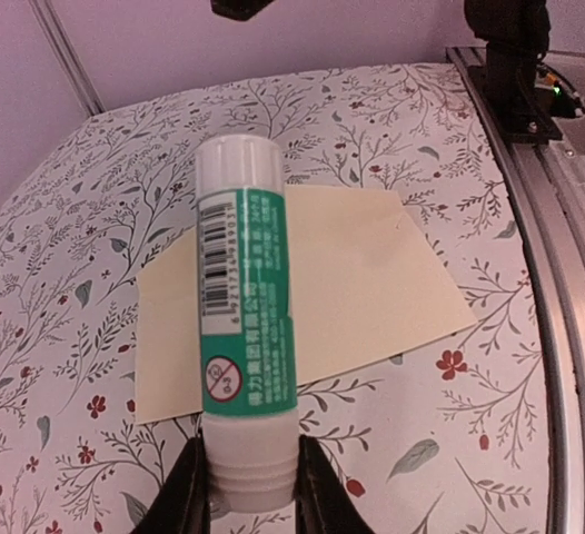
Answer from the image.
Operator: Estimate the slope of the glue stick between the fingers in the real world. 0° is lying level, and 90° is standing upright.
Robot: 33°
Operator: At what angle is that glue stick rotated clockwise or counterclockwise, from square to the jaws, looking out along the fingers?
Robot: CCW by 3°
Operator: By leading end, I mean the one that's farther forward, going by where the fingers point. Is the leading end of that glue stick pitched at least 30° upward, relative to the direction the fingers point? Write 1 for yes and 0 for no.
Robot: 1
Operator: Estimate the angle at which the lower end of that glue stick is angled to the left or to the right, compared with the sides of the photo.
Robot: Right by 2°
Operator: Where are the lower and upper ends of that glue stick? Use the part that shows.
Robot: (254, 512) and (237, 134)
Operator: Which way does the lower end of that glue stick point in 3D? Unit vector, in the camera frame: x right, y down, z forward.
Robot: (0.06, 0.99, -0.16)
